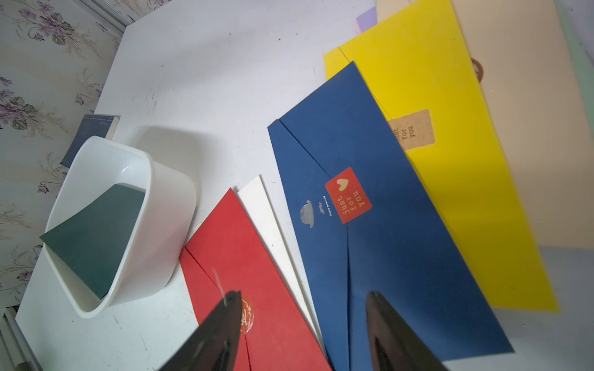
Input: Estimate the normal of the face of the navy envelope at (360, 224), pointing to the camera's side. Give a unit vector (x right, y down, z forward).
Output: (-0.48, -0.23, -0.85)
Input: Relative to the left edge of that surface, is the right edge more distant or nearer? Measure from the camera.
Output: nearer
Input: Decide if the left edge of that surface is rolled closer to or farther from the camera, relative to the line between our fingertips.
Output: farther
